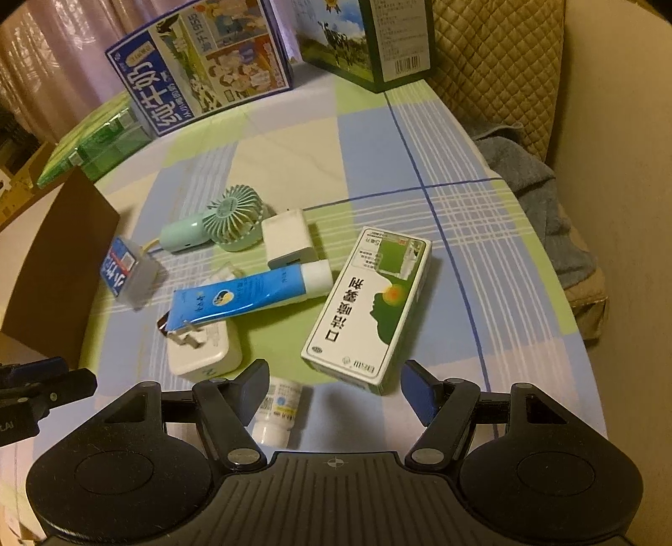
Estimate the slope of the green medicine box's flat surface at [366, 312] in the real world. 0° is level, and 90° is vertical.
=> 1°
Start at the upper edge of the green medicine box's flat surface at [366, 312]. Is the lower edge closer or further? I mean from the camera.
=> closer
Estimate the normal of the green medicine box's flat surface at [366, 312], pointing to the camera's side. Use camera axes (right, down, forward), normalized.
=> x=-0.19, y=-0.53, z=-0.82
